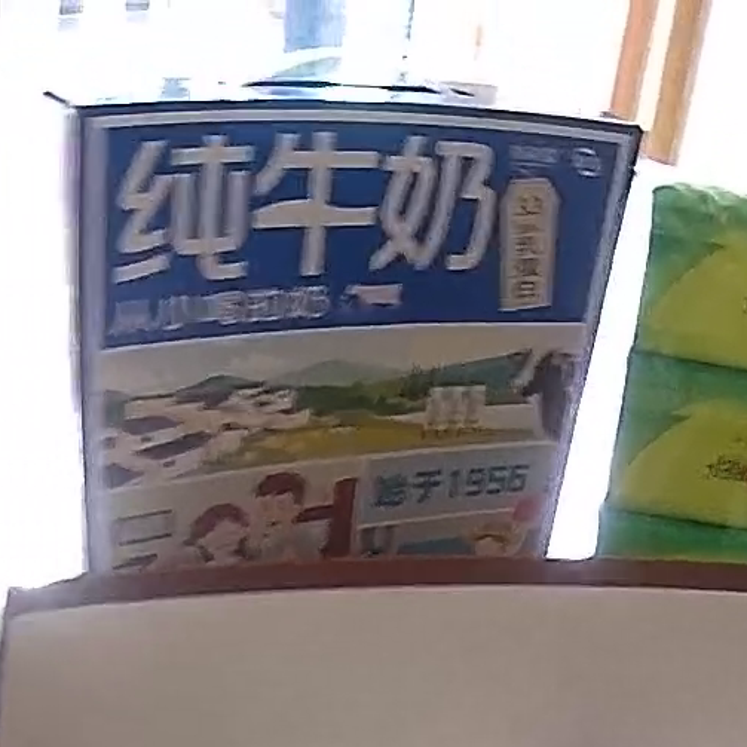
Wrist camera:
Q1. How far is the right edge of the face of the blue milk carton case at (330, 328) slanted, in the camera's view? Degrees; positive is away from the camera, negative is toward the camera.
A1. 23

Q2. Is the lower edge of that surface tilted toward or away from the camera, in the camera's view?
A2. away

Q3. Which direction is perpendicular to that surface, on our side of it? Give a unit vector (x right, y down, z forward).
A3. (0.40, 0.34, -0.85)

